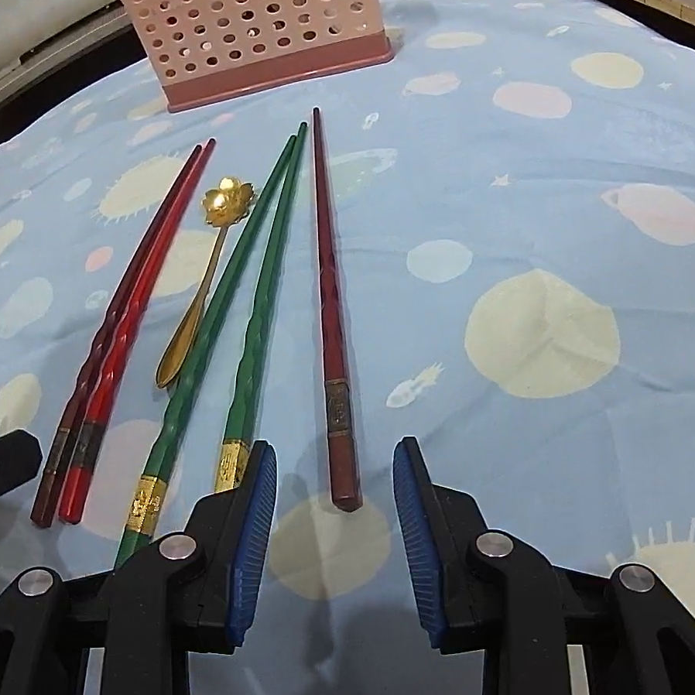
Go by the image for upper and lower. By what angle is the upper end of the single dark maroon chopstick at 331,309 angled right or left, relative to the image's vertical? left by 4 degrees
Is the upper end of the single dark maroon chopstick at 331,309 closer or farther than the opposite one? farther
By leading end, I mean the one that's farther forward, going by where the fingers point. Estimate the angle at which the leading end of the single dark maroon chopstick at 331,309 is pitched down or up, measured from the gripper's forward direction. up by 37 degrees
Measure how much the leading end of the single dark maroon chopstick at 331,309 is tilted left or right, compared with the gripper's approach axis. left by 4 degrees
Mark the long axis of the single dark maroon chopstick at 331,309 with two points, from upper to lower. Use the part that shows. 317,107 and 346,512
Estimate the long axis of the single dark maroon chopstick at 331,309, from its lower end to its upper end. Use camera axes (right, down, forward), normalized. x=-0.07, y=-0.79, z=0.60
